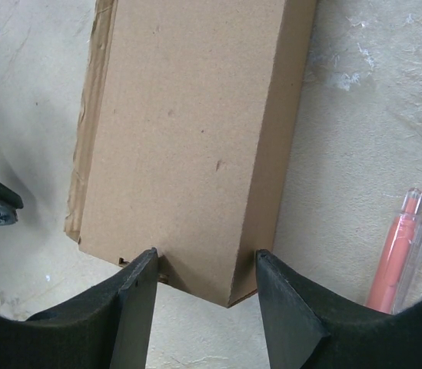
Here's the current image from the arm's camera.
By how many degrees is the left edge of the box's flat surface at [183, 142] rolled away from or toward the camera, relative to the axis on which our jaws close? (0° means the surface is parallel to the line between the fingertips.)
27 degrees away from the camera

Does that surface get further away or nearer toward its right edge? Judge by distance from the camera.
nearer

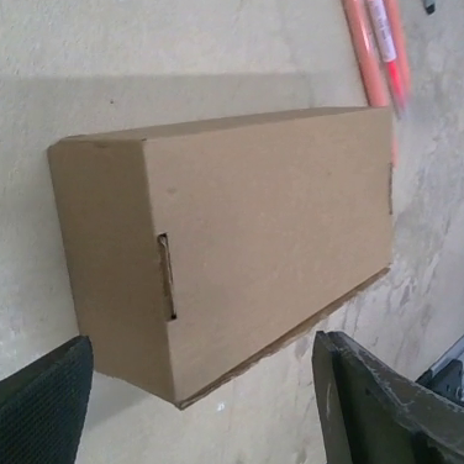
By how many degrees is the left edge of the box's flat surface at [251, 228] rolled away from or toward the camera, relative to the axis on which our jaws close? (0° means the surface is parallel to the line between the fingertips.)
50 degrees toward the camera

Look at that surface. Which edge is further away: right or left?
the right edge

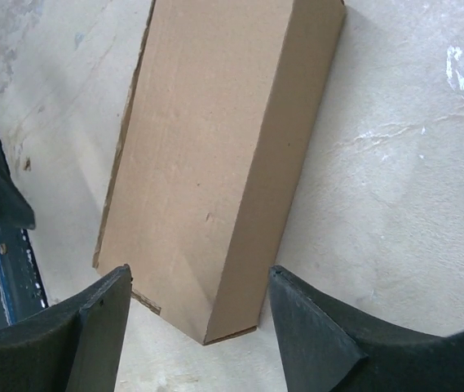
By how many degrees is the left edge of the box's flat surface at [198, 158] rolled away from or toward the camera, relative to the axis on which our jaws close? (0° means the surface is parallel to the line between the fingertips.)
37 degrees away from the camera

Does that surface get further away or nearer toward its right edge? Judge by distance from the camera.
nearer

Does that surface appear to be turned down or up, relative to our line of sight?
up

